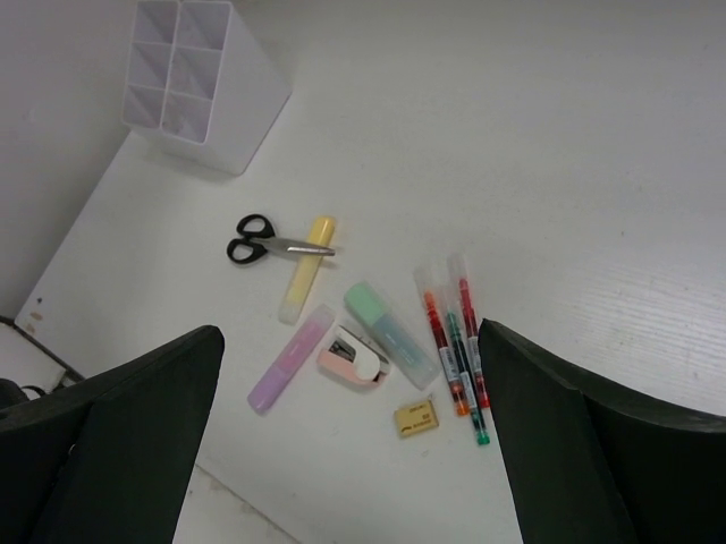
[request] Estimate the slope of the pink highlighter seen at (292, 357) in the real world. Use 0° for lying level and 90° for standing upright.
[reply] 2°
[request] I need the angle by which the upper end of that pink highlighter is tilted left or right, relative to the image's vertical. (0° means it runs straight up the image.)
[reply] right by 37°
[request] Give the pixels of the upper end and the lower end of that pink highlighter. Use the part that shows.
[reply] (328, 307) and (253, 409)
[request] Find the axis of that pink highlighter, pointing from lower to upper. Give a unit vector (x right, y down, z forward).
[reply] x=0.59, y=-0.80, z=0.11
